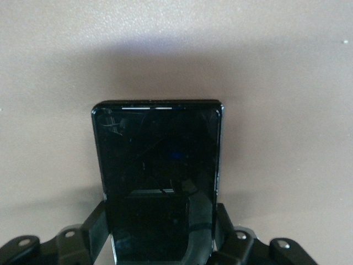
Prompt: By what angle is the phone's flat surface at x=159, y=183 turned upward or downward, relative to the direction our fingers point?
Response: 11° downward

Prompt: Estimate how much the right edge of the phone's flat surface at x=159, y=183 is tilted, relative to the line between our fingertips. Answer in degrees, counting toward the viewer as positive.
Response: 2

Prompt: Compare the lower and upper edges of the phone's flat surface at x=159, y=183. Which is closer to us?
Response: the upper edge

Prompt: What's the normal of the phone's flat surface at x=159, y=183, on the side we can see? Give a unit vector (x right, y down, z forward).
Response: x=-0.02, y=0.30, z=-0.96

